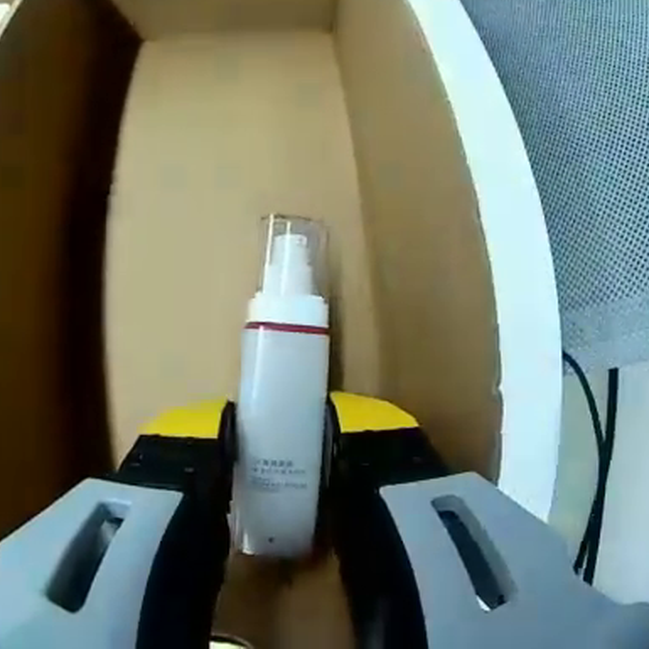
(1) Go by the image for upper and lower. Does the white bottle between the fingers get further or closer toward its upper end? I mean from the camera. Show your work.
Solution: Ends: upper column 296, row 215; lower column 270, row 557
Axis, lower to upper (right, down, forward): x=0.02, y=-0.95, z=0.30
Result: Further
